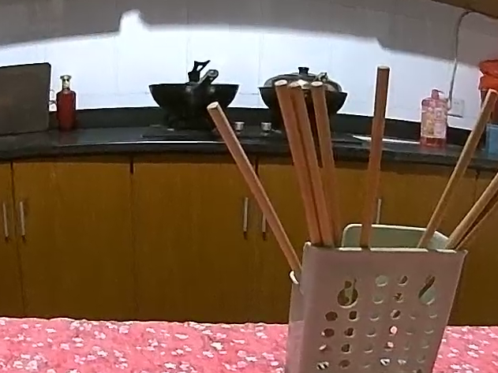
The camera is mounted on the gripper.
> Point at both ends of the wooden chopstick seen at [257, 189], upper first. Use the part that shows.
[211, 104] and [301, 275]
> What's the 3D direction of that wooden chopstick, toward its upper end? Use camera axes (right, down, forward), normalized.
(-0.40, -0.76, -0.52)
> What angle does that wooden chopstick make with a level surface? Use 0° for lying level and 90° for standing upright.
54°.
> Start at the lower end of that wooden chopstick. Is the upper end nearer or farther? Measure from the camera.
Nearer.
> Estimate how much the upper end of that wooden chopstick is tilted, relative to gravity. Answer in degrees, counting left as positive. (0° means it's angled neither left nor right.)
28
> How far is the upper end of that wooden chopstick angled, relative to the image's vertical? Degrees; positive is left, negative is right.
28
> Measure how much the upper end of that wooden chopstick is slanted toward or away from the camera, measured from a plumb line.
Toward the camera by 27°.
